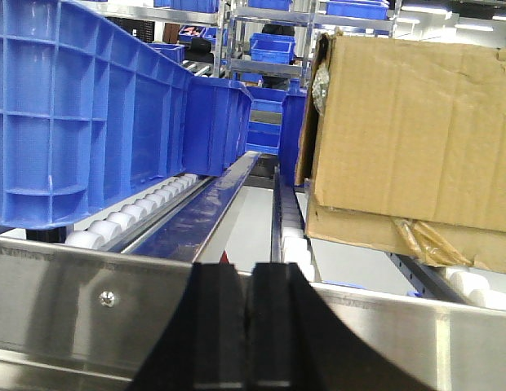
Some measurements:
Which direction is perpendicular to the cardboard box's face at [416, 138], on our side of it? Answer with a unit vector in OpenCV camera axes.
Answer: [-0.16, 0.12, -0.98]
